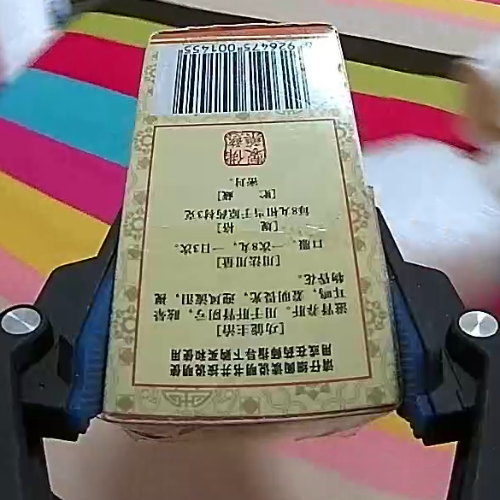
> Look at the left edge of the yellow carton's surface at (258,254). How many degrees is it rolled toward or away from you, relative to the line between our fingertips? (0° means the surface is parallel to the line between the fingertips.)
away by 4 degrees
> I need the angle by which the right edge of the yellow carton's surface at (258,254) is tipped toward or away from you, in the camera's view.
toward by 3 degrees
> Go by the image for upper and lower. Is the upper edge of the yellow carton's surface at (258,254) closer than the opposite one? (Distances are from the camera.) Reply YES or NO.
NO
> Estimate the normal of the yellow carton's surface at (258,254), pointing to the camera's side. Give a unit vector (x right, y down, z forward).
x=-0.06, y=-0.43, z=-0.90
